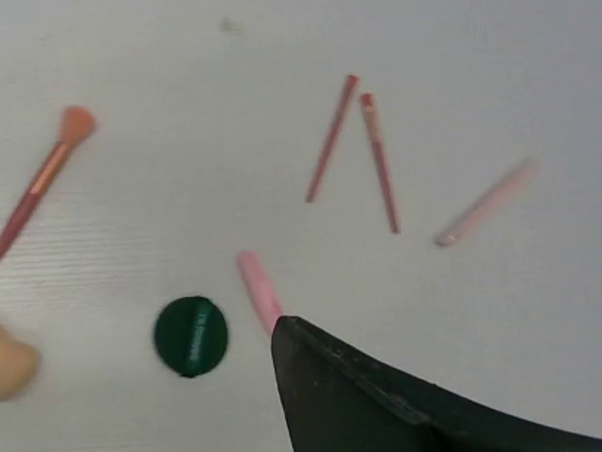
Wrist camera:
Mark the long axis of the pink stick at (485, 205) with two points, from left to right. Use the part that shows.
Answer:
(438, 245) and (536, 162)
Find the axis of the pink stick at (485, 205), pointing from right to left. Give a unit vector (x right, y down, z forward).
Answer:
x=-0.69, y=0.55, z=-0.47
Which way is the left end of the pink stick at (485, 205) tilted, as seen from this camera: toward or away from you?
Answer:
toward
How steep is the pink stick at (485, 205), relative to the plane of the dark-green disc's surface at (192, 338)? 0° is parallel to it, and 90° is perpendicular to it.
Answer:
1°
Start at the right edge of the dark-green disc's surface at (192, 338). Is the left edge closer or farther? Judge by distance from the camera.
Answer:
closer
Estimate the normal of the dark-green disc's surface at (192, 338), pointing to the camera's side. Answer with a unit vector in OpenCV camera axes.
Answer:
x=0.47, y=-0.17, z=-0.87
